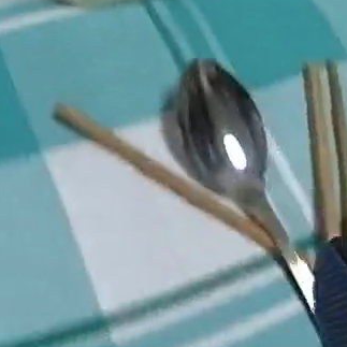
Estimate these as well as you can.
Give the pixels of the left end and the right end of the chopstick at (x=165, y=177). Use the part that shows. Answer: (x=55, y=107) and (x=275, y=245)
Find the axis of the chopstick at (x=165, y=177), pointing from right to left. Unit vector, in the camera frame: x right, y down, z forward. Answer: x=-0.84, y=-0.53, z=0.12
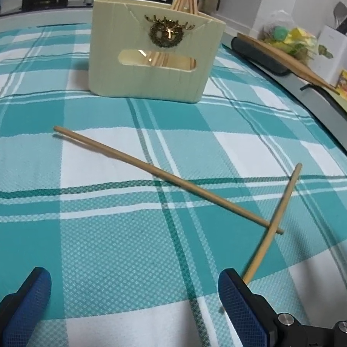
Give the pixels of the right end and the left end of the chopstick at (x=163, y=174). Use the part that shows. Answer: (x=270, y=227) and (x=53, y=128)
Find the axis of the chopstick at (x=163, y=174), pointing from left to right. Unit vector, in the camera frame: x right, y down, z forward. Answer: x=0.91, y=0.41, z=-0.06
